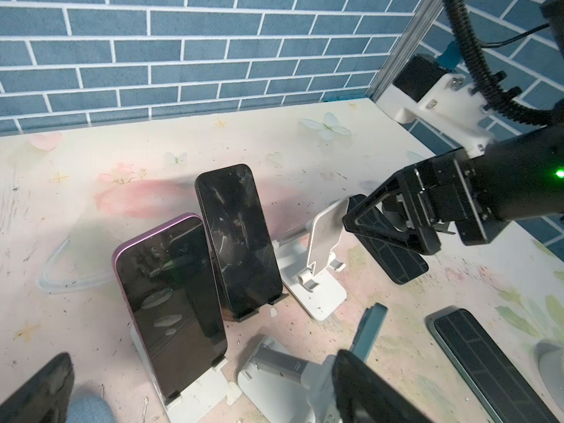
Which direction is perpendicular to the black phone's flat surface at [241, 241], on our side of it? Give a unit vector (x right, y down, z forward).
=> (0.59, -0.10, -0.80)
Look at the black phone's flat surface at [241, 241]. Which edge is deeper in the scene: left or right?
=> Right.
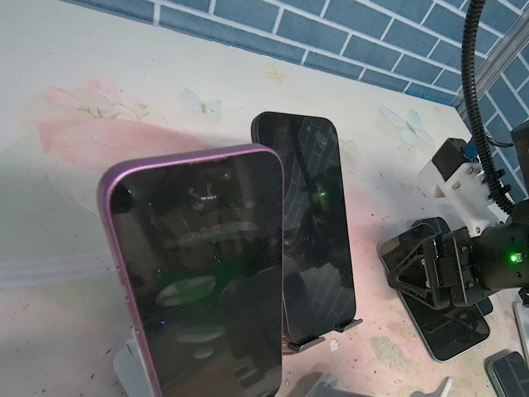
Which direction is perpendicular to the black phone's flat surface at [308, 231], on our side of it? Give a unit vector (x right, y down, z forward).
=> (0.49, -0.13, -0.86)
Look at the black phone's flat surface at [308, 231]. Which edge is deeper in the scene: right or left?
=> Right.
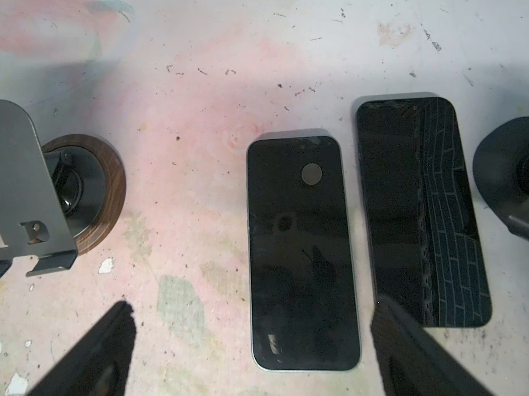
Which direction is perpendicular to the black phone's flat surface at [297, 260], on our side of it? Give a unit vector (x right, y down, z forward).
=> (-0.06, -0.09, -0.99)
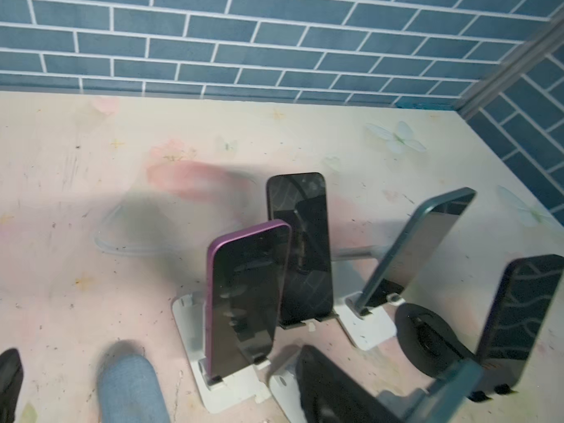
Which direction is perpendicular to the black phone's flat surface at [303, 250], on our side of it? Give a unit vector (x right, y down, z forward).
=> (0.58, 0.03, -0.81)
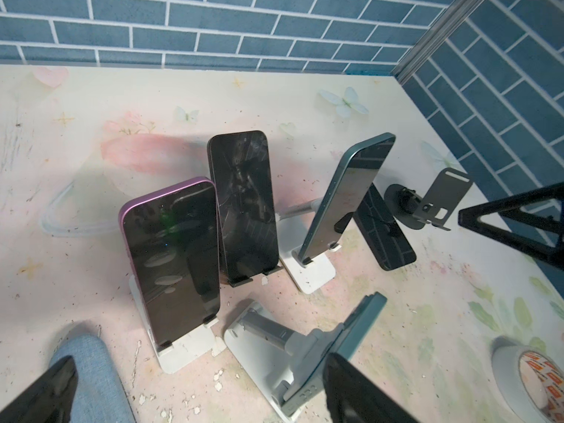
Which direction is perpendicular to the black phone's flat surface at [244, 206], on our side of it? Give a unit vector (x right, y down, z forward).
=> (0.62, 0.08, -0.78)
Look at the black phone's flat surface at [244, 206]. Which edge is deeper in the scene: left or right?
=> Right.
